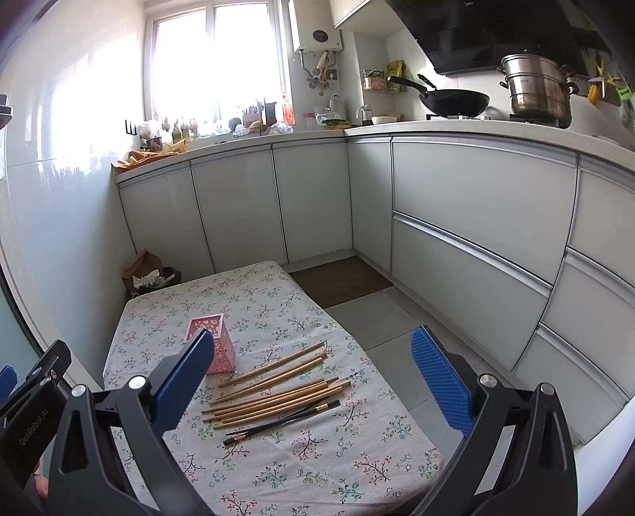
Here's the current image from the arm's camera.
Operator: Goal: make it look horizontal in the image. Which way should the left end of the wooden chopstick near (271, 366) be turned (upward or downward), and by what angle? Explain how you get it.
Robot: Ends: left (218, 386); right (324, 343)
Result: turn it up by 22°
